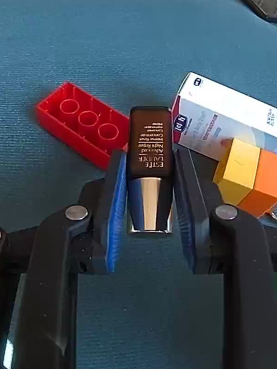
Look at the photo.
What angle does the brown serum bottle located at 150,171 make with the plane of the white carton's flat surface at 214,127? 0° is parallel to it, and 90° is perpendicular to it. 62°
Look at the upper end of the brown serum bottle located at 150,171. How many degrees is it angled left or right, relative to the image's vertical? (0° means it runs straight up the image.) 1° right
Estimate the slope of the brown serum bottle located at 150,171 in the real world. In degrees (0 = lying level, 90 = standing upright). 13°
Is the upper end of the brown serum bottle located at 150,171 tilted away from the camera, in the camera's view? Yes
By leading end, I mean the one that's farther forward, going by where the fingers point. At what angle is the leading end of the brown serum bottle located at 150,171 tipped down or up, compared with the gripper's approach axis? 40° up
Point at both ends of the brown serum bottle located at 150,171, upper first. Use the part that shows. 151,106 and 149,236
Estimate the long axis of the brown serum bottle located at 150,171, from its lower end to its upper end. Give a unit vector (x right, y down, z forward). (0.04, -0.97, 0.25)
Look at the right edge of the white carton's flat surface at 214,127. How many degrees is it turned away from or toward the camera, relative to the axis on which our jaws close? 24° toward
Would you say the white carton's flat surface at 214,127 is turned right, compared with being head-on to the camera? No
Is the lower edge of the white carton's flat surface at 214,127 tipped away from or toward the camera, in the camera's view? Away
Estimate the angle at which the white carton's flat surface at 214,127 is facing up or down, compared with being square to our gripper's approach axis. 22° down
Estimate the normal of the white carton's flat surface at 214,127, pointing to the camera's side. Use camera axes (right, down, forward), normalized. (-0.41, 0.77, -0.49)
